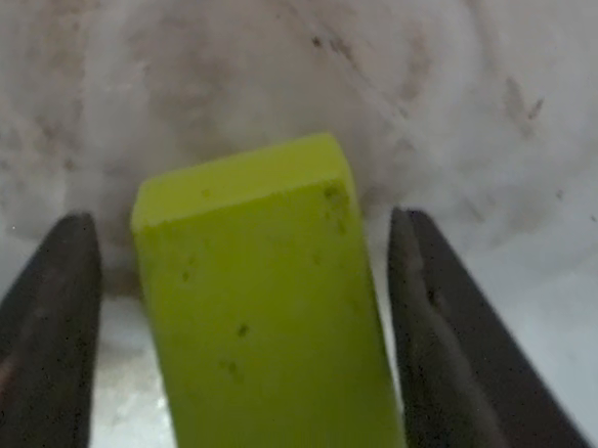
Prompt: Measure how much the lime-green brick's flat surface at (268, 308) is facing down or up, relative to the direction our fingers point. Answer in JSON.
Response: {"direction": "up", "degrees": 33}

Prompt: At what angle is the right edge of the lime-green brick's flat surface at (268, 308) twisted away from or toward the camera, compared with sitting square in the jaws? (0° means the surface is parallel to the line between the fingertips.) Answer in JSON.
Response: {"direction": "away", "degrees": 2}

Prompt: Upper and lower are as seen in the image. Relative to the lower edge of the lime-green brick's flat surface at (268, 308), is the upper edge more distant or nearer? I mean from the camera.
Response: Nearer.

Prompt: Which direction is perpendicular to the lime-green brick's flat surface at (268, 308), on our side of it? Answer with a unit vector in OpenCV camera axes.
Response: x=0.11, y=0.32, z=-0.94

